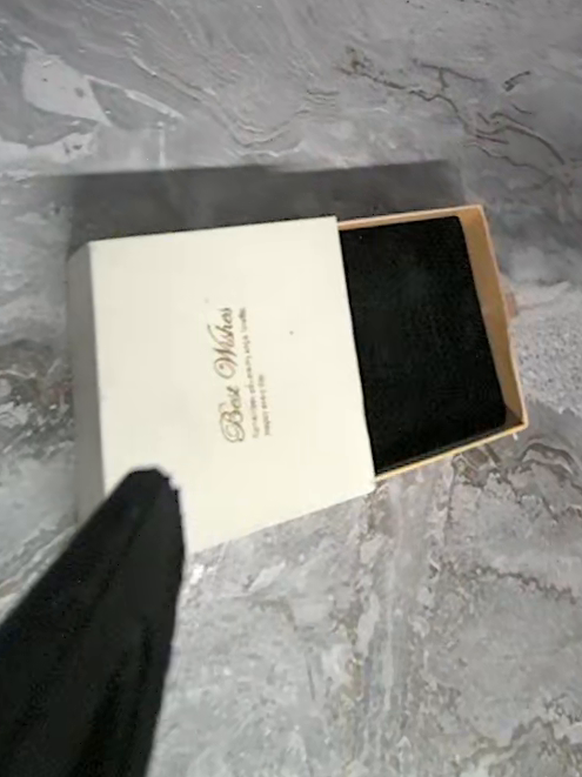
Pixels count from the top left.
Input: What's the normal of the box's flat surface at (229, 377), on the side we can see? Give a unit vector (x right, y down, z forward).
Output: [0.41, -0.05, -0.91]
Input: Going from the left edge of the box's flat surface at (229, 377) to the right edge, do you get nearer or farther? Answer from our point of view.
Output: Farther
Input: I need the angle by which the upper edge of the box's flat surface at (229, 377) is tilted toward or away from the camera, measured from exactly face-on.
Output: Away by 3°
